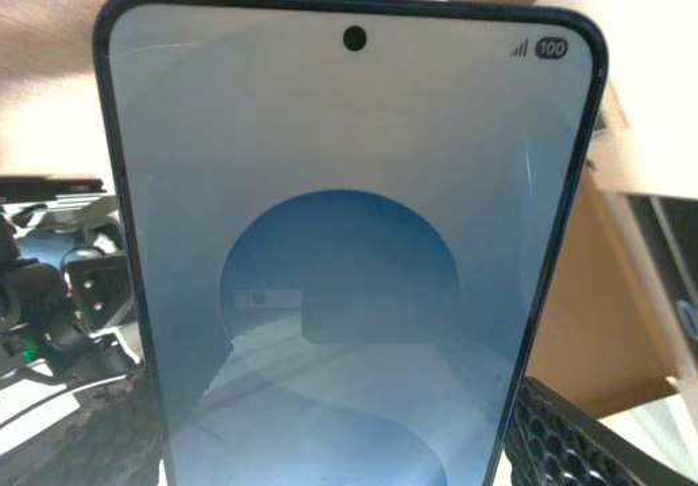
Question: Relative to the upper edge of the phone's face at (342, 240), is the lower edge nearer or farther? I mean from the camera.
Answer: Farther.

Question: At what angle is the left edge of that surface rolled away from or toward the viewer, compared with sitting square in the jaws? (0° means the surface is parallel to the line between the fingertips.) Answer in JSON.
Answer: {"direction": "toward", "degrees": 1}

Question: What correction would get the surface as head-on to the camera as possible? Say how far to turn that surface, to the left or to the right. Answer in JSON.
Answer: {"turn": "none", "degrees": 0}

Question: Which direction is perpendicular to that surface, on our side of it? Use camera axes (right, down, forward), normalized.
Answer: (0.02, 0.39, -0.92)

